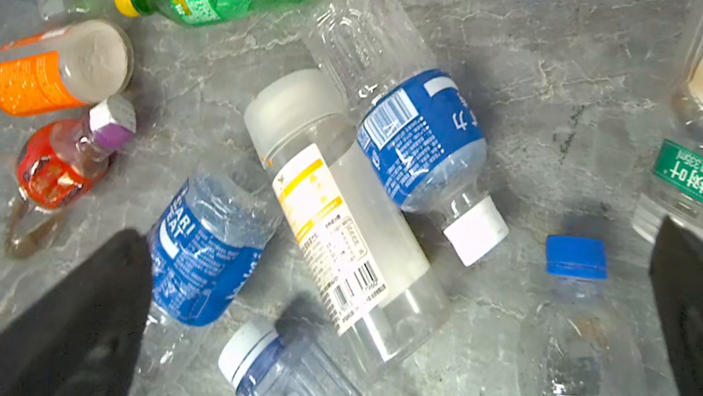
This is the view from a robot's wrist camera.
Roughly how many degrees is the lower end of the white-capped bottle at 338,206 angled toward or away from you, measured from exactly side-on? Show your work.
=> Ends: lower 409,354; upper 278,79
Axis, upper to lower (right, down, forward): x=0.49, y=0.85, z=-0.18
Result: Toward by 11 degrees
